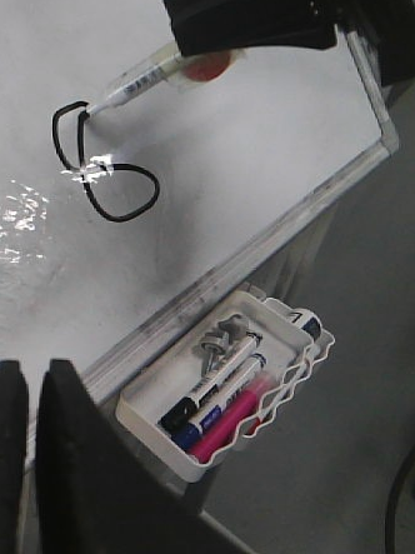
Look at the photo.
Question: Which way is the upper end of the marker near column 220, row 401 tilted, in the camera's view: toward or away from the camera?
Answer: away

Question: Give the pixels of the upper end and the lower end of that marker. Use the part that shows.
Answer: column 261, row 355 and column 179, row 447

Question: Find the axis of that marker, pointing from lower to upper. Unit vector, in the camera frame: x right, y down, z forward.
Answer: x=0.51, y=-0.45, z=0.74

